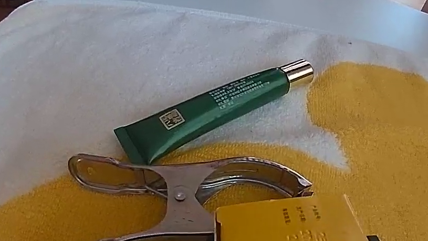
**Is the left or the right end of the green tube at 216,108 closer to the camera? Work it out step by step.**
Ends: right 311,65; left 124,155
Axis, left to right (right, down, forward): [0.82, -0.40, 0.40]
Result: The left end

